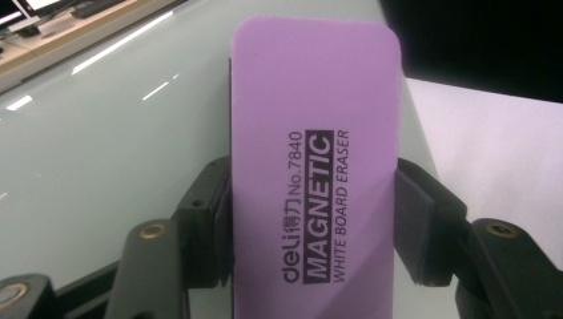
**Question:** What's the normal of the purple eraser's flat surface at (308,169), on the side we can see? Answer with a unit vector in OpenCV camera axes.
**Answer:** [0.09, 0.06, -0.99]

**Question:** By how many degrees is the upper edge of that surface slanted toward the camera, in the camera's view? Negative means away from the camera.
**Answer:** 5

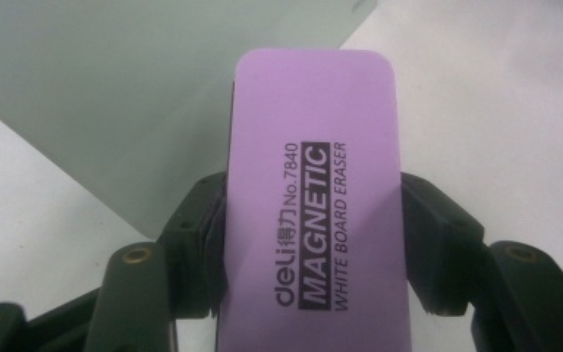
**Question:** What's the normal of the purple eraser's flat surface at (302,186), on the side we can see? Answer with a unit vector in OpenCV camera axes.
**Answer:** [0.02, -0.19, -0.98]

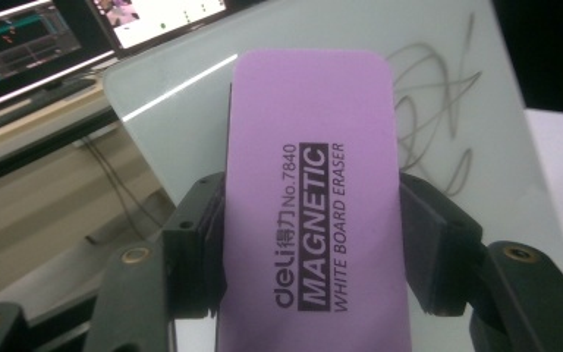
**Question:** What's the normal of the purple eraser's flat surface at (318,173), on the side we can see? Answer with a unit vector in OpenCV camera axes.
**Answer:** [0.03, -0.05, -1.00]

